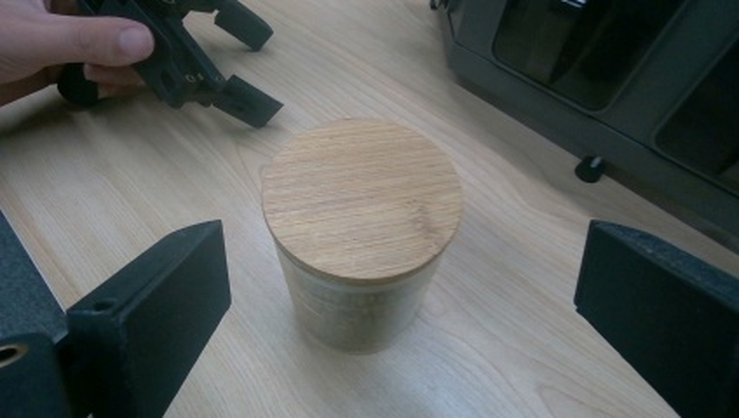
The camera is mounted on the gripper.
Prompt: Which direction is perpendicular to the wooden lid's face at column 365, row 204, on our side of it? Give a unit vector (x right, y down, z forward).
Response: x=0.06, y=-0.59, z=-0.81

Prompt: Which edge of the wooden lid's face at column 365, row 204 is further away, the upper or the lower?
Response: The upper edge.

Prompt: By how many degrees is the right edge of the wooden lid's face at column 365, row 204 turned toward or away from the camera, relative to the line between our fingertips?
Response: Away from the camera by 3°.

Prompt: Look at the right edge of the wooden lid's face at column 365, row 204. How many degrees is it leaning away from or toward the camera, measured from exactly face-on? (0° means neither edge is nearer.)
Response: Away from the camera by 3°.

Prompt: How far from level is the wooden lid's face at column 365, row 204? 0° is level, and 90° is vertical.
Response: 1°.

